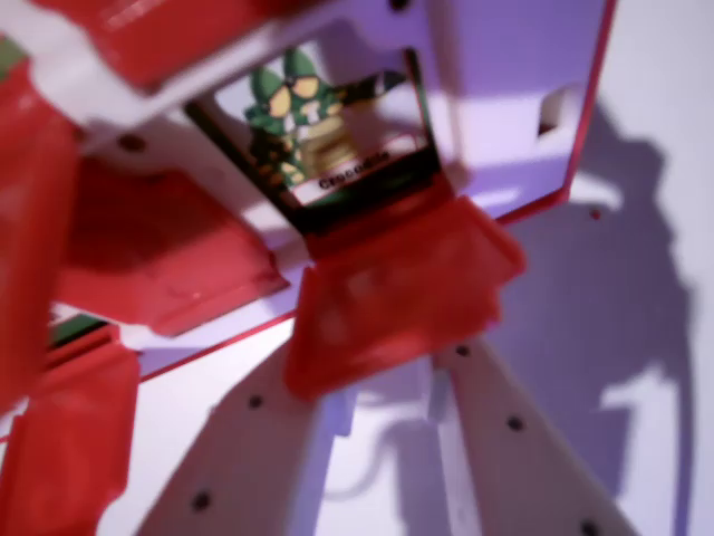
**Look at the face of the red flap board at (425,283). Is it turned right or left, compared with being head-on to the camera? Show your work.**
Normal (right, down, forward): x=-0.27, y=-0.67, z=-0.69
Result: Left.

